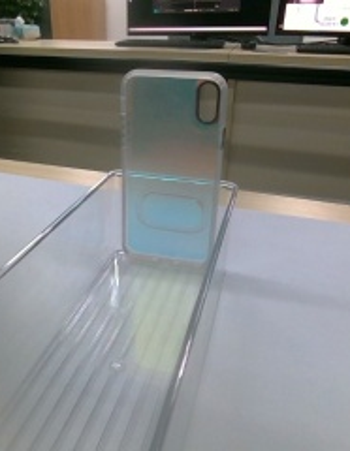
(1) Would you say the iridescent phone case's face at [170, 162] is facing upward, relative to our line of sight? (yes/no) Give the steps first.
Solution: Normal (right, down, forward): [-0.17, 0.44, -0.88]
Result: No
